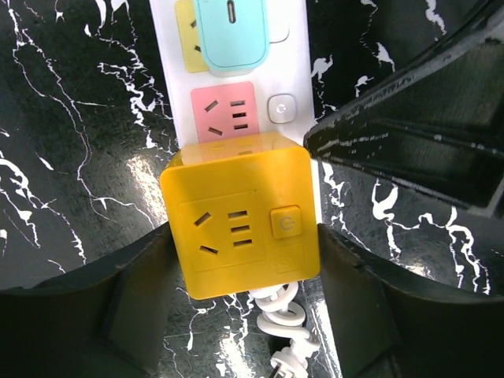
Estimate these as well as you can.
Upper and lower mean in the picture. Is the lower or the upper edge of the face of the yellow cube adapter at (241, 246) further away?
Lower.
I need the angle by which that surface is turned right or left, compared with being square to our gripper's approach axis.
7° right.
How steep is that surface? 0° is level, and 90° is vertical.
1°.
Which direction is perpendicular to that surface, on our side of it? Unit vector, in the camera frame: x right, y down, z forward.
x=0.10, y=0.25, z=-0.96
